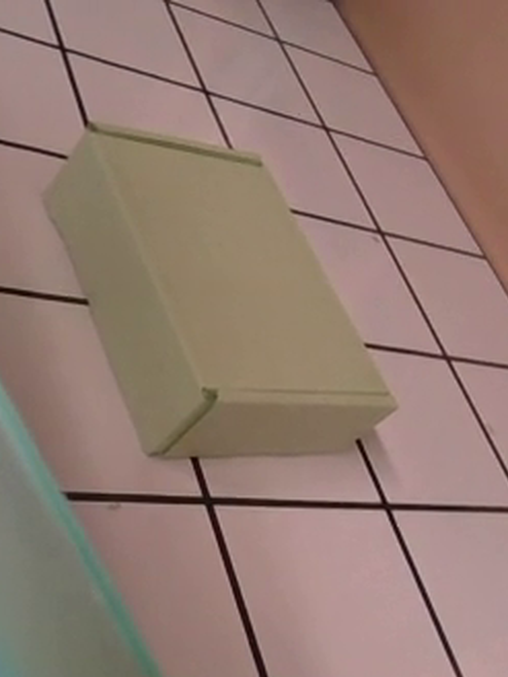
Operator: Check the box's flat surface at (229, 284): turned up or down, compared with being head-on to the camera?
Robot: up
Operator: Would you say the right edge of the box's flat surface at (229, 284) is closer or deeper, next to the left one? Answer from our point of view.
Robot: deeper
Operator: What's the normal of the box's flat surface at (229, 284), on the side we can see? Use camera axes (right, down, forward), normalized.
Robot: x=0.54, y=-0.63, z=-0.56
